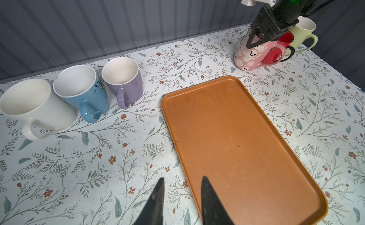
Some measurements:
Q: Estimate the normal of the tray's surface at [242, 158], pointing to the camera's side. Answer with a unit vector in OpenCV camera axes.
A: (0.06, -0.48, -0.87)
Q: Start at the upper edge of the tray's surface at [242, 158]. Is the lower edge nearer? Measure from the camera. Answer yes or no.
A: Yes.
